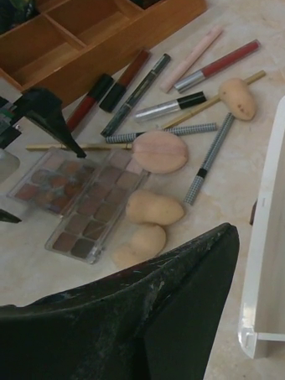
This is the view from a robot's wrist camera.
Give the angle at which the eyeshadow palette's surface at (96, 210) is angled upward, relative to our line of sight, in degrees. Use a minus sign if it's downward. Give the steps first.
Normal (right, down, forward): [-0.37, -0.42, -0.83]
Result: 25
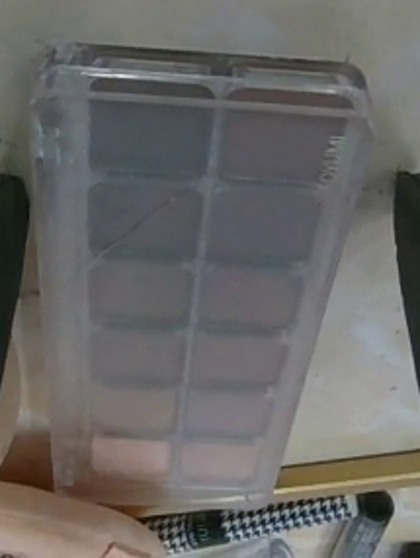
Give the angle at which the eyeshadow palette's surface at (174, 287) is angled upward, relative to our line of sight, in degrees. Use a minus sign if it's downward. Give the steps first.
Normal (right, down, forward): [0.01, 0.77, -0.64]
Result: -51
